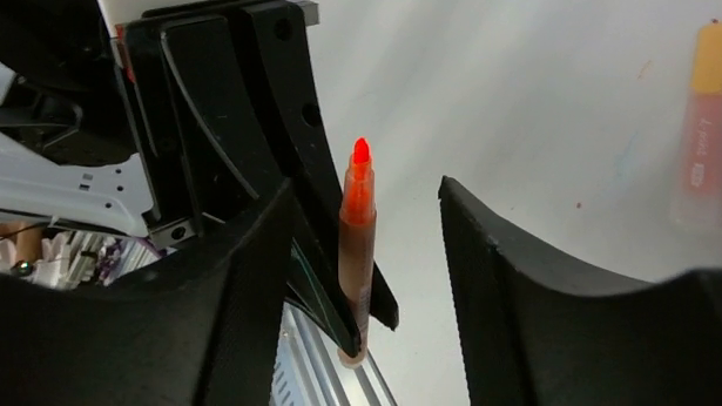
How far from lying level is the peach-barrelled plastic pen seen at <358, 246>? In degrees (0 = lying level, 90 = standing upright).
36 degrees.
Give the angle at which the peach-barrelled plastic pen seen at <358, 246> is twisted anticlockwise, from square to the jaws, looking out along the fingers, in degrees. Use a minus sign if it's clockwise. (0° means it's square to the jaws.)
-1
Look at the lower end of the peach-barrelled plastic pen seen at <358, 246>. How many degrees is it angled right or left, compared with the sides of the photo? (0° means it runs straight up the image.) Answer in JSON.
{"direction": "none", "degrees": 0}
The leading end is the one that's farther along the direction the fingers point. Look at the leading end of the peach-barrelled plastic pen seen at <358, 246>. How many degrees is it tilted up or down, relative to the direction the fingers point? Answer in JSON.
{"direction": "up", "degrees": 73}
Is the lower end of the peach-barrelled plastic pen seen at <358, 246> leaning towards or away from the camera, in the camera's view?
Away.
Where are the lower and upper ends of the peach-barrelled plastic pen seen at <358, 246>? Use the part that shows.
<359, 366> and <357, 138>
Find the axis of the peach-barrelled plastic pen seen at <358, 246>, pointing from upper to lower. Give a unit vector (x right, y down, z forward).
[0.00, 0.74, 0.67]
